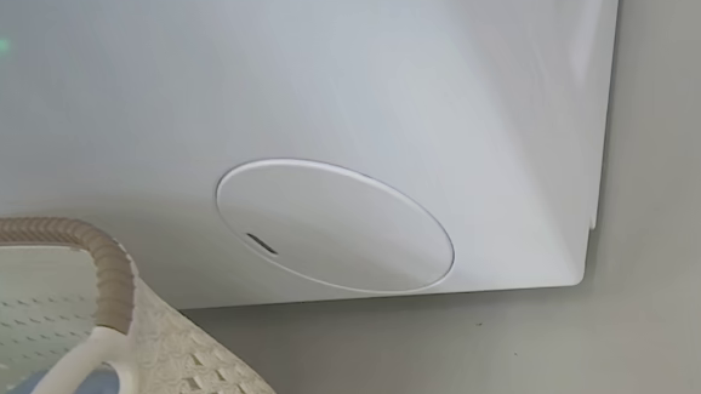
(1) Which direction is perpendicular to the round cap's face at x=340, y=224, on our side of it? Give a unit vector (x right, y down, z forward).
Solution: [-0.26, 0.79, -0.55]
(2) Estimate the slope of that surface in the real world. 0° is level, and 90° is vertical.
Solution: 89°.
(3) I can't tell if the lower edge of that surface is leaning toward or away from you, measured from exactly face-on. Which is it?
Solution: Away.
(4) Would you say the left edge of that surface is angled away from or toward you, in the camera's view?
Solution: Away.
